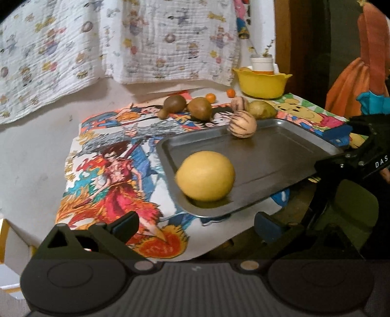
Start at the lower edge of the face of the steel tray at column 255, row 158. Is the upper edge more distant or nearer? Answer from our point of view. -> more distant
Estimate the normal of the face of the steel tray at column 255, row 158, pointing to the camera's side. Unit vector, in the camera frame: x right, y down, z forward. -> (-0.05, -0.84, -0.54)
